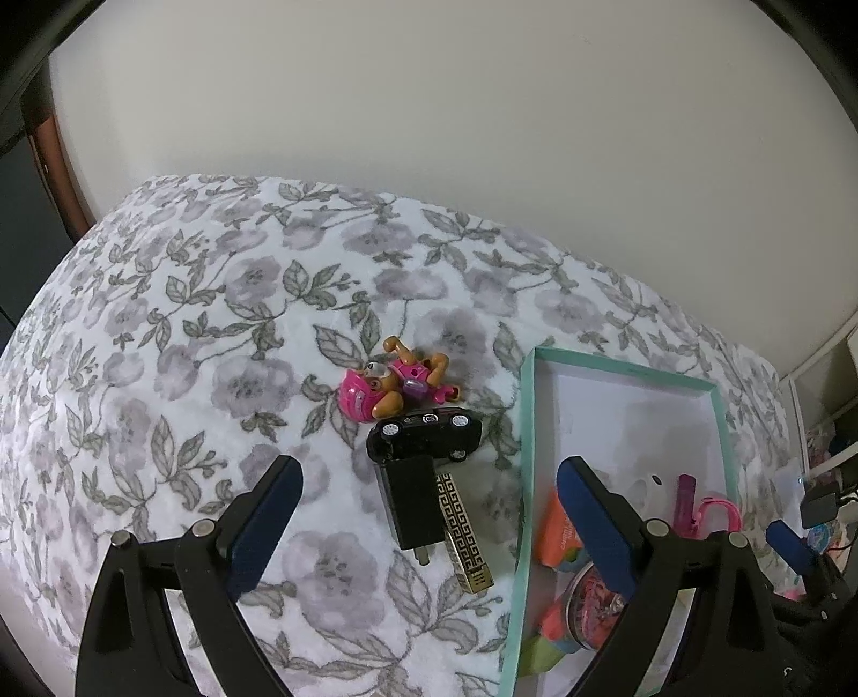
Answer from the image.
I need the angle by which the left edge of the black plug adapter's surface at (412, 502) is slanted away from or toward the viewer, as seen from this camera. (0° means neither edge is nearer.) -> 10° toward the viewer
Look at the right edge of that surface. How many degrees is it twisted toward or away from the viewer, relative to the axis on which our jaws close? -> 12° away from the viewer
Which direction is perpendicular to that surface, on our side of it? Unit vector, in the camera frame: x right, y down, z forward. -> x=0.22, y=-0.29, z=-0.93
